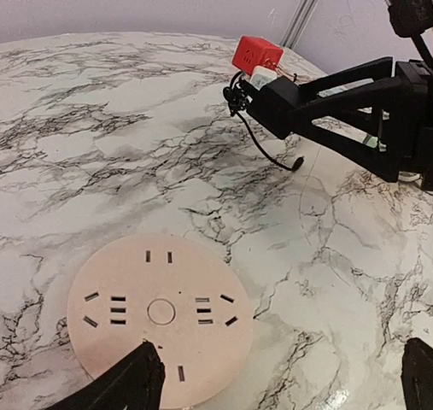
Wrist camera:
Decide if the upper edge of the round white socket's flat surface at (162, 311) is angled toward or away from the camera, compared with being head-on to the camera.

away from the camera

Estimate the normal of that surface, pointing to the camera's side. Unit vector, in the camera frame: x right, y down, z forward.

x=0.25, y=-0.66, z=-0.71

